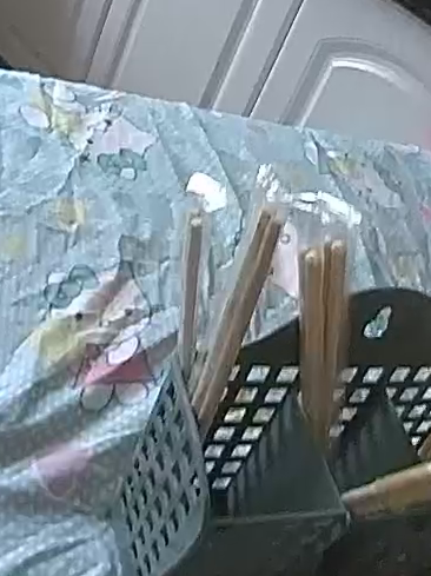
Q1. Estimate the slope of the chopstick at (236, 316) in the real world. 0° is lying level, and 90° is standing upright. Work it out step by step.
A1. Ends: upper (273, 206); lower (198, 425)
Axis, lower to upper (right, down, forward): (0.23, -0.75, -0.62)
Up: (0.35, -0.69, -0.64)
Result: 82 deg

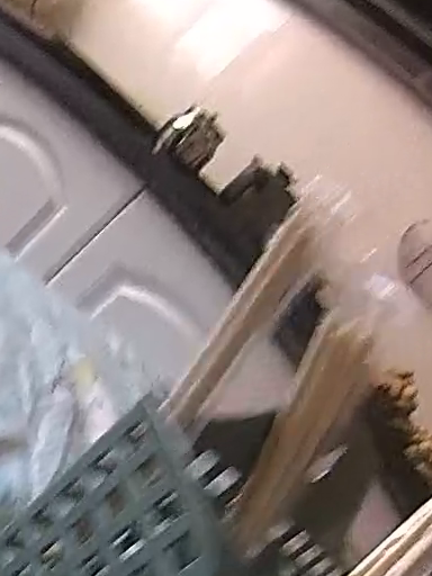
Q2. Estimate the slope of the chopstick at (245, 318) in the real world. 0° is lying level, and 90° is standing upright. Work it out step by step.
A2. Ends: upper (315, 214); lower (171, 421)
Axis, lower to upper (right, down, forward): (0.56, -0.81, -0.16)
Up: (0.75, -0.65, -0.08)
Result: 75 deg

